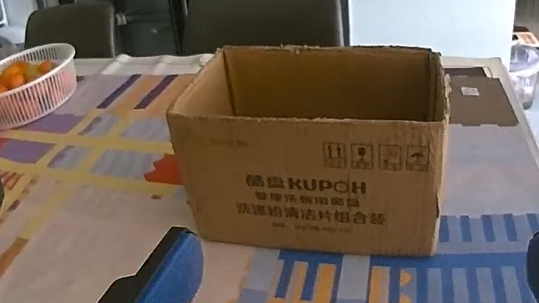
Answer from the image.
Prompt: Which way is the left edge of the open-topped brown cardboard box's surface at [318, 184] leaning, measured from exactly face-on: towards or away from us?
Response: away

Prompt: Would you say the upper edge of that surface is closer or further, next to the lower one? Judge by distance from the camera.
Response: closer

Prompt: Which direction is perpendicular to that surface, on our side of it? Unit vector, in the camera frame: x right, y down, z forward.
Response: (-0.27, 0.59, -0.76)

